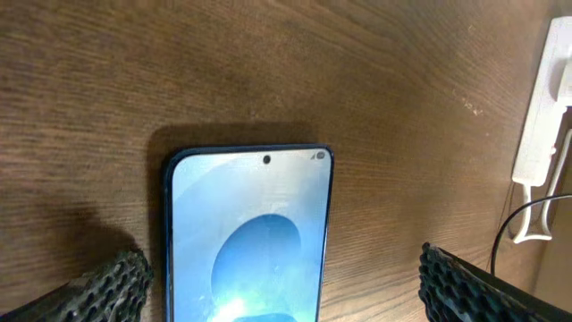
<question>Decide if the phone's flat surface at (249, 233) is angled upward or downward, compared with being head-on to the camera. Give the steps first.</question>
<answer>Normal (right, down, forward): (0.59, 0.18, -0.79)
Result: down</answer>
